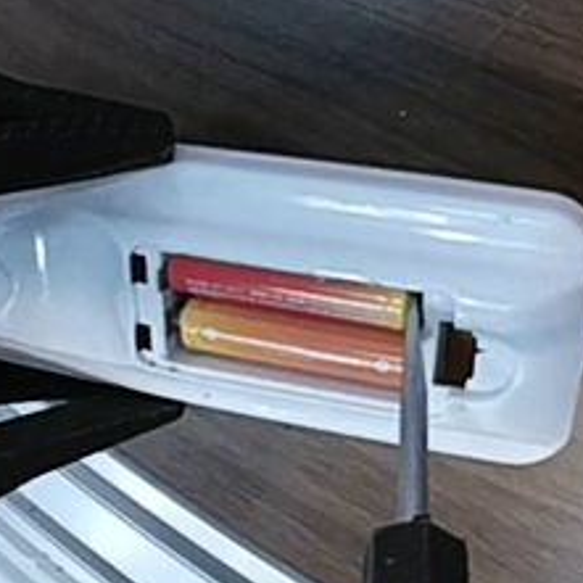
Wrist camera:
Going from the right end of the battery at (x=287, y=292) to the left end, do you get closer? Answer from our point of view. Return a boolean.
False
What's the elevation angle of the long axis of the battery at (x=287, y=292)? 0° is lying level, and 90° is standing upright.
17 degrees.
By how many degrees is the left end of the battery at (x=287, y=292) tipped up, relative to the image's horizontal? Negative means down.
10
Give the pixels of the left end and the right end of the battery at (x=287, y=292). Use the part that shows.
(x=166, y=271) and (x=408, y=312)
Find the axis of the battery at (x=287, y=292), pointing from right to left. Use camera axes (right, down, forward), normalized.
[-0.96, -0.16, 0.24]
